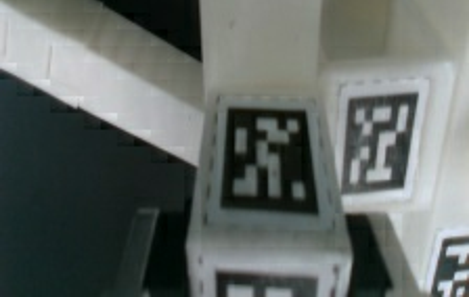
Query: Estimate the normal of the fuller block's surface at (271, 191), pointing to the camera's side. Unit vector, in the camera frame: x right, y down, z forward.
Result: x=0.01, y=-0.76, z=-0.65
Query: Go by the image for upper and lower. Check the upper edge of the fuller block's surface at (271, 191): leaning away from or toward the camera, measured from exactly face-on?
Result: Away
